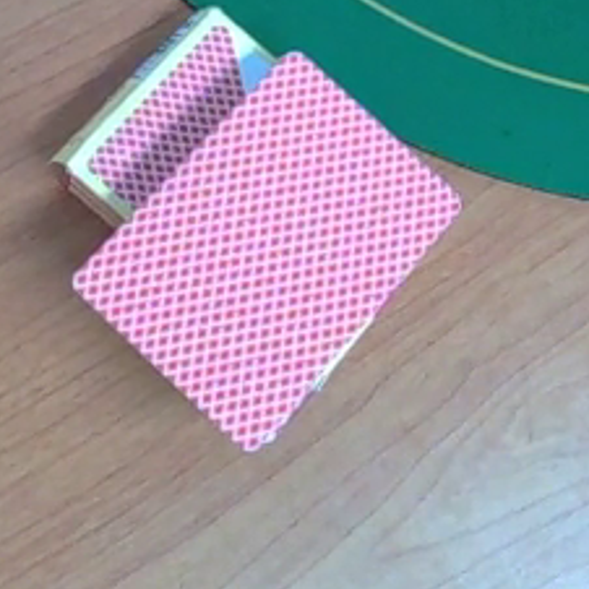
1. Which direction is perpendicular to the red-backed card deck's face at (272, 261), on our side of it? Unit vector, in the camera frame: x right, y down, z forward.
(0.26, -0.08, -0.96)
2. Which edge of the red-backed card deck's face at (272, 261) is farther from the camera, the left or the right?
the right edge
